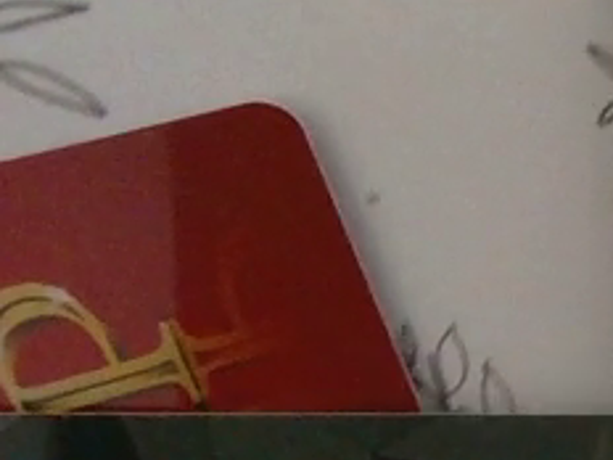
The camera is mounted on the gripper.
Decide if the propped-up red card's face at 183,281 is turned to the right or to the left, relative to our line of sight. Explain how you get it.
Normal (right, down, forward): x=-0.35, y=-0.10, z=-0.93
Result: left
